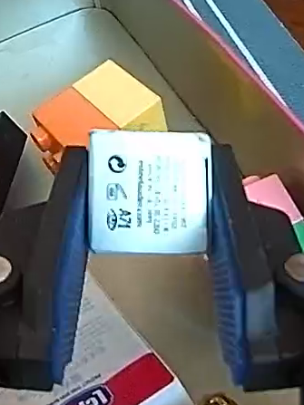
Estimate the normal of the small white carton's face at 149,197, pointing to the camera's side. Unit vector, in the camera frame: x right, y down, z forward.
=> x=0.00, y=-0.12, z=-0.99
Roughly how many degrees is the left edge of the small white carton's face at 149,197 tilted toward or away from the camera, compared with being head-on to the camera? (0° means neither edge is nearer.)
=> 0 degrees
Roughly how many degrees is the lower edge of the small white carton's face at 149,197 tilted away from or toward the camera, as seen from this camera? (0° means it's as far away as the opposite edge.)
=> 7 degrees toward
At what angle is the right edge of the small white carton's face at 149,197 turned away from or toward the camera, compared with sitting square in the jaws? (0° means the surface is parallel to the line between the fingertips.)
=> 1 degree toward
